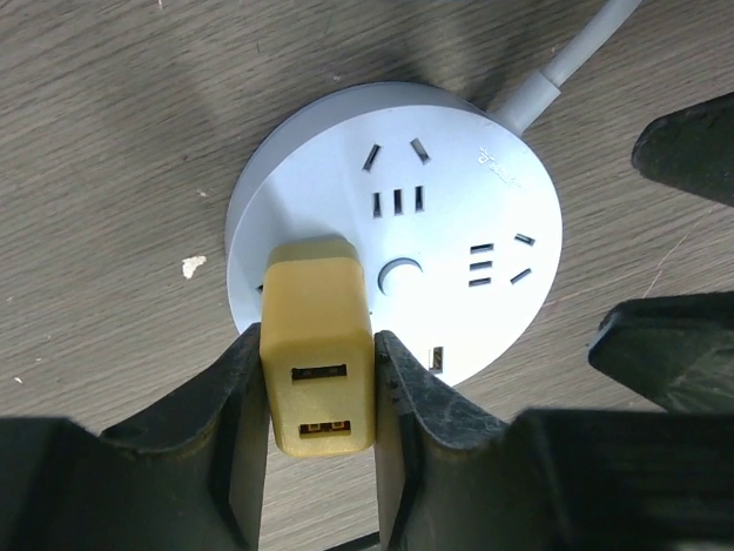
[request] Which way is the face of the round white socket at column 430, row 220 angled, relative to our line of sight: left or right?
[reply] right
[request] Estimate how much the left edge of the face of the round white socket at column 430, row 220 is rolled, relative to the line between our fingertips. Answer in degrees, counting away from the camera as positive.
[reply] -7
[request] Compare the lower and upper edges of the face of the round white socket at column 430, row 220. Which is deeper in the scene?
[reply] the lower edge
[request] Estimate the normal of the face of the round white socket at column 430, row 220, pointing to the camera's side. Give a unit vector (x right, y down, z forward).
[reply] [0.19, 0.49, -0.85]
